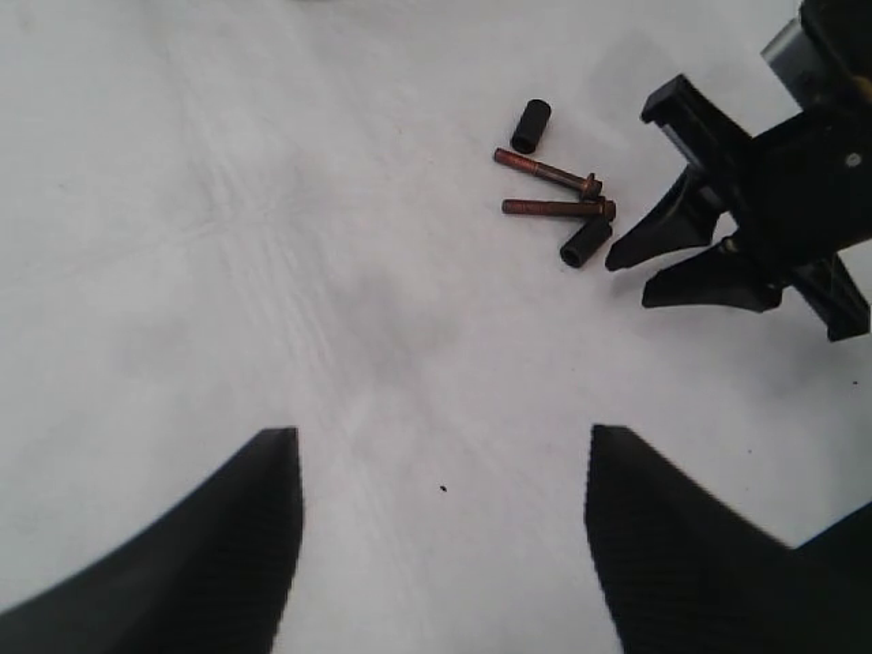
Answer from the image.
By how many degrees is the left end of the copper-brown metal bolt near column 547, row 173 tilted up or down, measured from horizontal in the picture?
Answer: Up by 20 degrees.
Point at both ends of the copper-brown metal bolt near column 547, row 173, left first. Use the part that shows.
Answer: column 494, row 154 and column 601, row 192
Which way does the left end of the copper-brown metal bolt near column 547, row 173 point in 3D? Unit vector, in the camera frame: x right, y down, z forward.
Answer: x=-0.94, y=-0.33, z=-0.05
